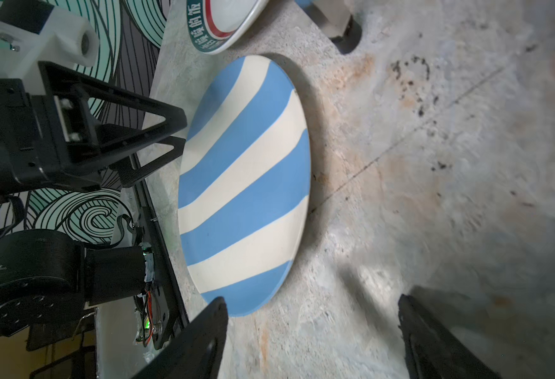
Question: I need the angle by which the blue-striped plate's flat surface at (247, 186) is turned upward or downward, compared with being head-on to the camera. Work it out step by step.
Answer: Normal (right, down, forward): x=-0.75, y=-0.05, z=-0.66
Result: Upward by 6°.

